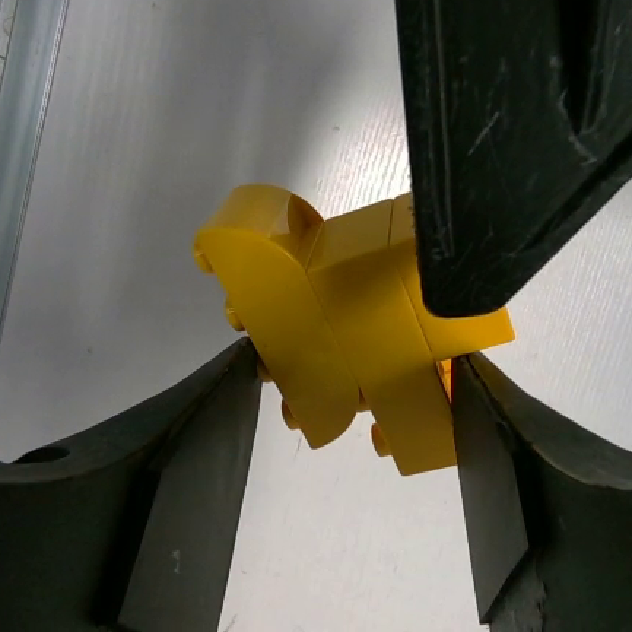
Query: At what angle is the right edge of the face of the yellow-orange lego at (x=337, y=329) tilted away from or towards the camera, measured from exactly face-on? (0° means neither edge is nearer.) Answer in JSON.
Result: {"direction": "towards", "degrees": 9}
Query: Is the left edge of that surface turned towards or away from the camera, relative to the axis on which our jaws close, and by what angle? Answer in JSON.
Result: {"direction": "away", "degrees": 4}
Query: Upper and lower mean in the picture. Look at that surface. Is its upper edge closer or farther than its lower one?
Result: closer
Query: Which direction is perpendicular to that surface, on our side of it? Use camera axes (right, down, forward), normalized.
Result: (-0.17, 0.52, -0.84)
